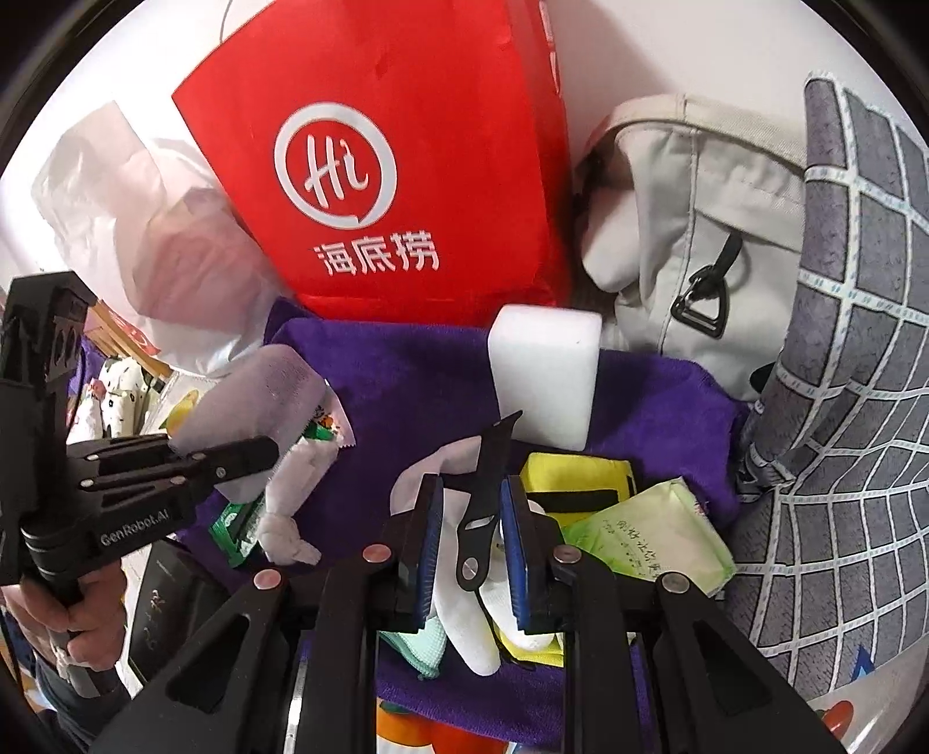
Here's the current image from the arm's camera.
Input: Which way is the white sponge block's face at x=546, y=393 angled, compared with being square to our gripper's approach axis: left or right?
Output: Left.
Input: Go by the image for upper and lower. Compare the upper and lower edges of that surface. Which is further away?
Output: The lower edge.
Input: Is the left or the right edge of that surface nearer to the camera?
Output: The right edge.
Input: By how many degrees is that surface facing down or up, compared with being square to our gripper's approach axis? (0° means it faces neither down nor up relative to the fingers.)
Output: Down by 31°.
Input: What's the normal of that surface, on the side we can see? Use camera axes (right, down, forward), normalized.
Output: (-0.42, 0.62, -0.66)
